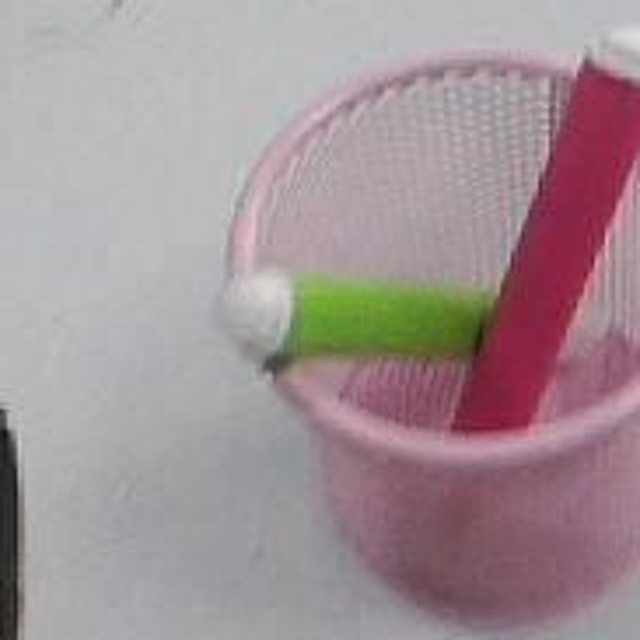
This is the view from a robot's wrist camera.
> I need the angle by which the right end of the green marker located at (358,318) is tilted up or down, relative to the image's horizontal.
Down by 1°.
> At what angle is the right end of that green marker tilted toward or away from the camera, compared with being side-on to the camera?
Away by 53°.
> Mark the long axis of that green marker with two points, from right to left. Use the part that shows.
(494,321) and (221,316)
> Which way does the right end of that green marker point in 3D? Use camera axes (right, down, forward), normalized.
(0.63, 0.01, 0.78)
